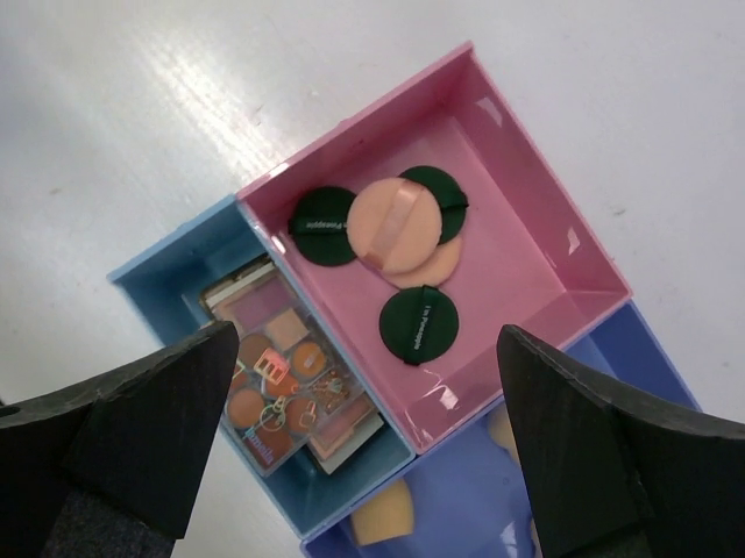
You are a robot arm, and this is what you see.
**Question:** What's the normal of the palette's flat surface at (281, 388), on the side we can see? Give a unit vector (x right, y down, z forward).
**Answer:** [0.42, -0.27, -0.87]

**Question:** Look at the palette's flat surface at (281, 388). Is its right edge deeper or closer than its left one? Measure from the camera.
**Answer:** deeper

